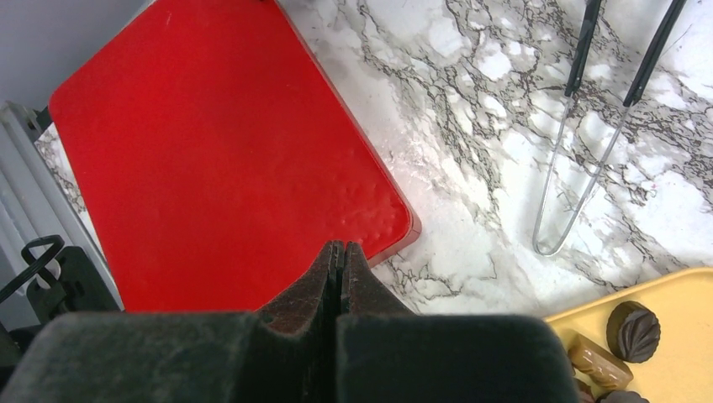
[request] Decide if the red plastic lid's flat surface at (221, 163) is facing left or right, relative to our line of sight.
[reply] left
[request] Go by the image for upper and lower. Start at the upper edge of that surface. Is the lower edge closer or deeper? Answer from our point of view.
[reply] closer
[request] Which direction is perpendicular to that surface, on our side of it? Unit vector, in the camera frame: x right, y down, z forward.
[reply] x=-0.28, y=-0.10, z=-0.95
